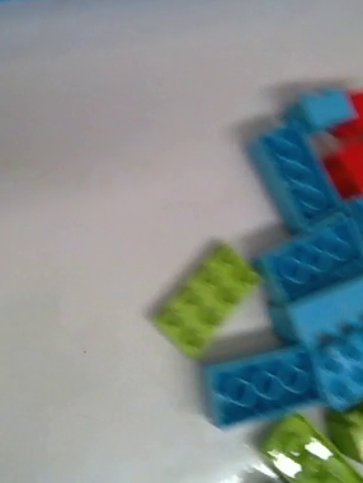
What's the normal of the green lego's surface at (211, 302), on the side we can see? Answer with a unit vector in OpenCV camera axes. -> [0.27, -0.14, -0.95]
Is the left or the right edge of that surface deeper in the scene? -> right
